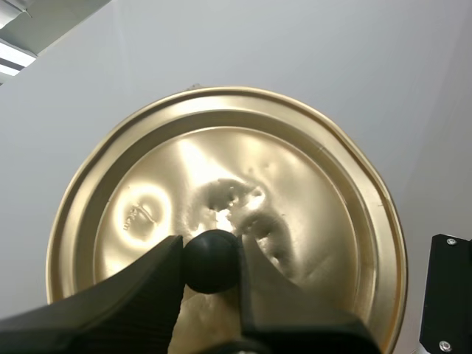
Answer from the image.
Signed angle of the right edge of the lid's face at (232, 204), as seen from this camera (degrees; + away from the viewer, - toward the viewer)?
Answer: -5
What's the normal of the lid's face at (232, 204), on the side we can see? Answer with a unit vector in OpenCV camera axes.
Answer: (-0.08, -0.15, -0.99)
